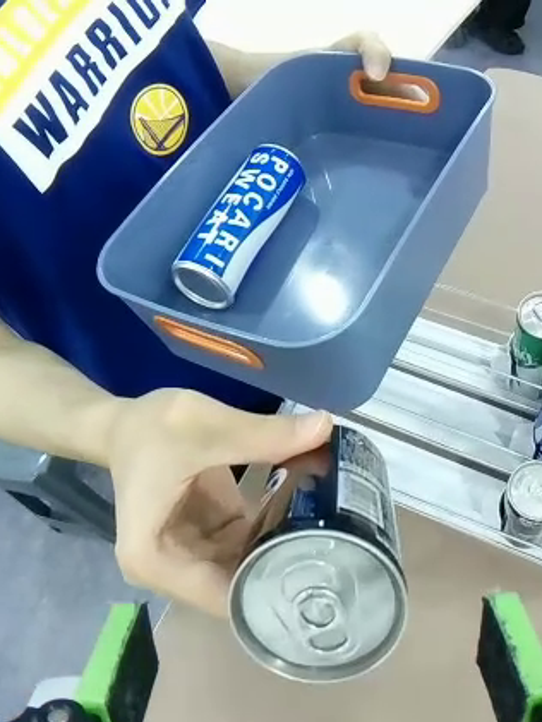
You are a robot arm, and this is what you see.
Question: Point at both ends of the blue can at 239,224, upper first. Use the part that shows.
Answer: 292,153 and 188,298

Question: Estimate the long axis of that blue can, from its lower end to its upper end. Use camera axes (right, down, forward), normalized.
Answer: [0.48, -0.81, 0.34]

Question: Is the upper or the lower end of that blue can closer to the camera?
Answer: Lower

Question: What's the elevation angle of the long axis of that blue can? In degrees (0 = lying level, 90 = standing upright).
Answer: 2 degrees

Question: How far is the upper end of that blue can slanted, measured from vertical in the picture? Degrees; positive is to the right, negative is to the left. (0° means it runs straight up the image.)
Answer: 36

